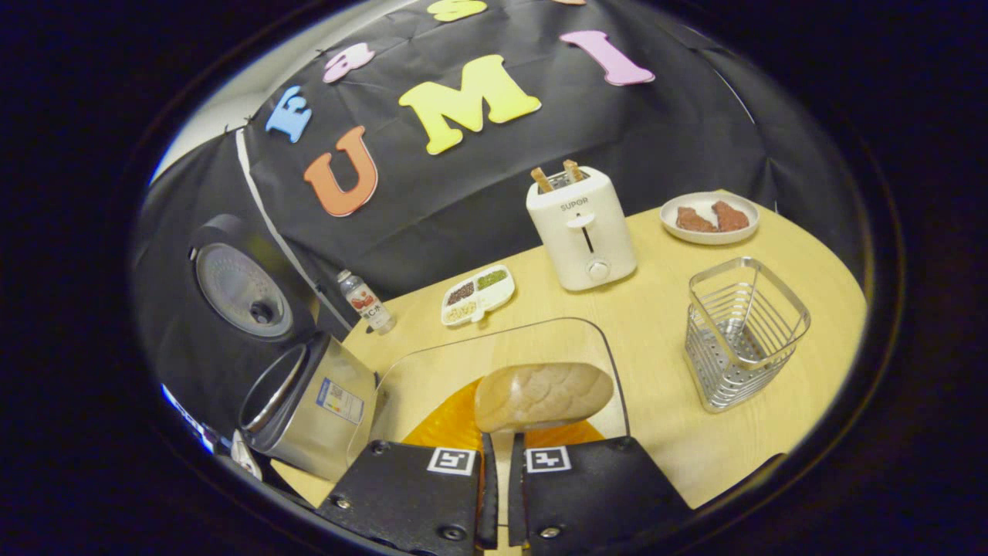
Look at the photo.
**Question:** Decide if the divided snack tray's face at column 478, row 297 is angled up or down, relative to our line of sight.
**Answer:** Up.

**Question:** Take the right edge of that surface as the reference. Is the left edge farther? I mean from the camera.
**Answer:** Yes.

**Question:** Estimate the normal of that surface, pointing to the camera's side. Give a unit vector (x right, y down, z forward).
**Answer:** x=-0.50, y=-0.75, z=-0.44

